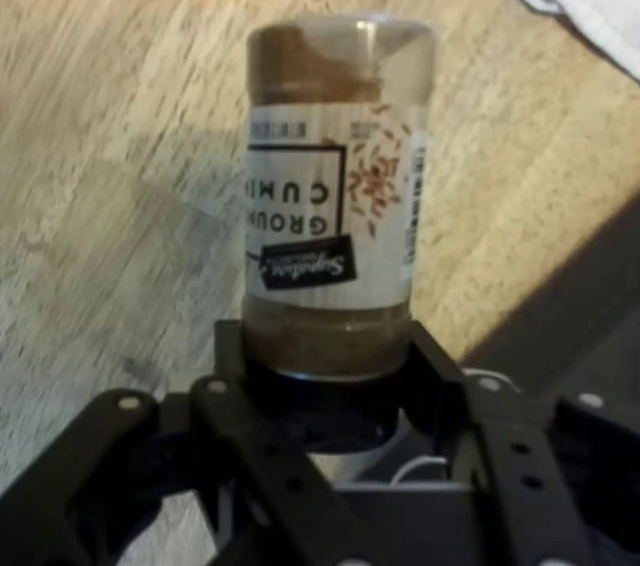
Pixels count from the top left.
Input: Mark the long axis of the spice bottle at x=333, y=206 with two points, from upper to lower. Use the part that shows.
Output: x=346, y=15 and x=322, y=380
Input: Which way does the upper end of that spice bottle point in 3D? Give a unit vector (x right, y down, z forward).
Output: [0.06, -0.97, -0.22]
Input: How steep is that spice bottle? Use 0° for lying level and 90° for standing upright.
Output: 8°.
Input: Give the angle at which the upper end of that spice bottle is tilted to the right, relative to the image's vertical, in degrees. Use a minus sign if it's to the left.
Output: 4
